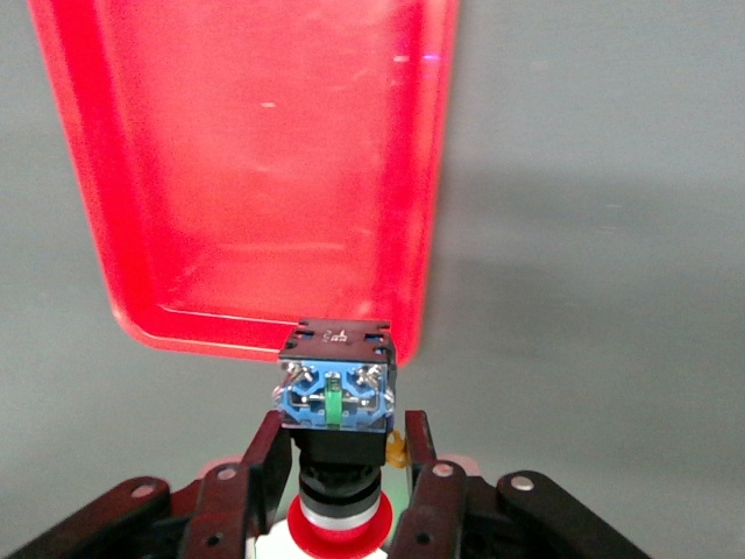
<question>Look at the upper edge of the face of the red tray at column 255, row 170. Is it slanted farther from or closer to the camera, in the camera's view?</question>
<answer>Closer.</answer>
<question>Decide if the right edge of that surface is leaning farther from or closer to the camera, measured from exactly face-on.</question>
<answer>Closer.</answer>
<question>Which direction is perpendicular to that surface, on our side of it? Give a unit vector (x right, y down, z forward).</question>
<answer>[-0.12, 0.46, -0.88]</answer>
